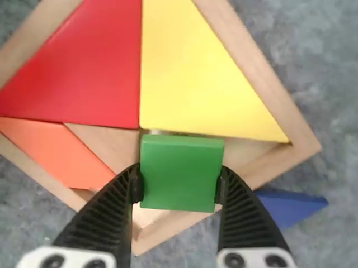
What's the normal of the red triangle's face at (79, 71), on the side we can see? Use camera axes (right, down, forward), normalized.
[-0.02, 0.44, -0.90]

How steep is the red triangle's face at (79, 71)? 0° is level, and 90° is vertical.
2°

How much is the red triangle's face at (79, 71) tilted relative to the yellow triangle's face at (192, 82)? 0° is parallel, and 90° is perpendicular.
2°

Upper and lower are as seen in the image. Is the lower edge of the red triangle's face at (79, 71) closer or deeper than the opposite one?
Deeper

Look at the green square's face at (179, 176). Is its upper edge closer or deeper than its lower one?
Closer

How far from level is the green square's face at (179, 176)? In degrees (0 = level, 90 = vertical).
5°

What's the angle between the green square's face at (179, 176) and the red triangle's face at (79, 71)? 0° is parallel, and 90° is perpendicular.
4°

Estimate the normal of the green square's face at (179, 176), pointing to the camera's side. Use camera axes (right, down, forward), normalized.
[-0.02, 0.38, -0.92]

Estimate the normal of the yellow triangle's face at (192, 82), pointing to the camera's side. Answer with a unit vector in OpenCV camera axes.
[0.01, 0.44, -0.90]

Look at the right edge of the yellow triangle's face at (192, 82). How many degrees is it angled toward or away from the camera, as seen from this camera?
3° away

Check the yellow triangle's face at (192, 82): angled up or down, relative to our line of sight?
Down

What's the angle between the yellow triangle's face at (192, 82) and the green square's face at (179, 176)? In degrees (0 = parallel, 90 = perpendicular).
4°

